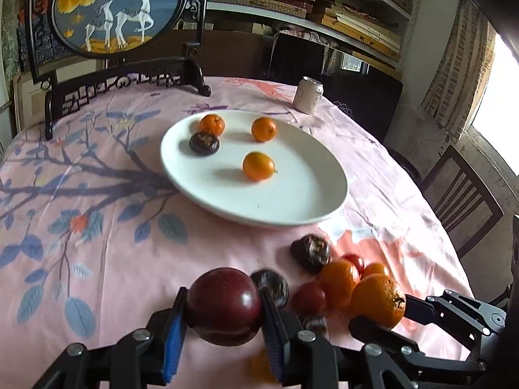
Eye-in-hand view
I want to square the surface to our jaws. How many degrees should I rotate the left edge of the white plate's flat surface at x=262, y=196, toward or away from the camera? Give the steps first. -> Normal (right, down, forward): x=0.25, y=-0.71, z=-0.66
Line between the fingertips: x=0.99, y=0.02, z=0.17
Result: turn it away from the camera by 7°
